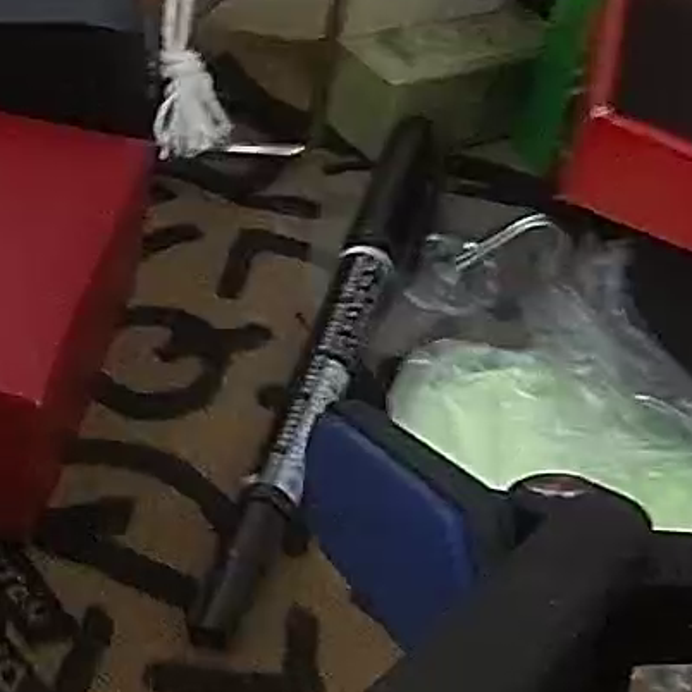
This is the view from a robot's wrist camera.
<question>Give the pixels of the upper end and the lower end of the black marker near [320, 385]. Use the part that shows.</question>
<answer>[430, 122] and [197, 642]</answer>
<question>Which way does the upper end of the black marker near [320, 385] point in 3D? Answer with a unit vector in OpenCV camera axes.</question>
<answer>x=0.28, y=-0.66, z=0.69</answer>
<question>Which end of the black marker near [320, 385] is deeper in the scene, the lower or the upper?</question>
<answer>the upper end</answer>
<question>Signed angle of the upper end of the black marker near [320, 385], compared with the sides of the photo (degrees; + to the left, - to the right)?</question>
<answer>-24</answer>
